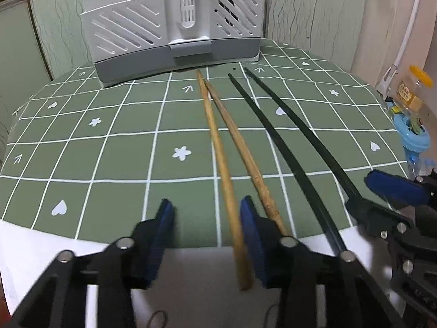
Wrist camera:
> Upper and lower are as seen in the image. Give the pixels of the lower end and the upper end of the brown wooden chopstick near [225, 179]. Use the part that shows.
[248, 289] and [198, 69]
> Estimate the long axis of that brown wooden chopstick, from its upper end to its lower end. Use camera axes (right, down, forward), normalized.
x=0.17, y=0.77, z=-0.62
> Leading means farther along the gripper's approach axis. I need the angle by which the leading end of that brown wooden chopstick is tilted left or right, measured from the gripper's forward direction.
left by 8 degrees
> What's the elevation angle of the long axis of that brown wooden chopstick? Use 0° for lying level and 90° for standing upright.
0 degrees
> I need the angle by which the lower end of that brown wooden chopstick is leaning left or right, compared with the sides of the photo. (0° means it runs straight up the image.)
right by 13 degrees
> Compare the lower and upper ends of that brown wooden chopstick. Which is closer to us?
lower
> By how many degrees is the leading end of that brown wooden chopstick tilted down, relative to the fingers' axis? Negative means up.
-33
